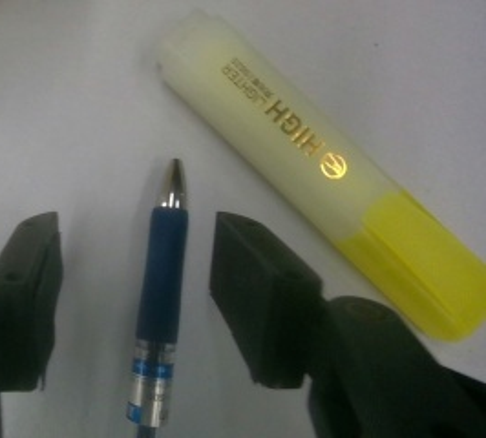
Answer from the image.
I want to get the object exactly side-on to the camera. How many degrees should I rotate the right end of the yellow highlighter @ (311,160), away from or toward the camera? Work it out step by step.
Ends: right (485,327); left (173,27)
Axis, left to right (right, down, forward): x=0.66, y=0.75, z=0.01
Result: 0 degrees
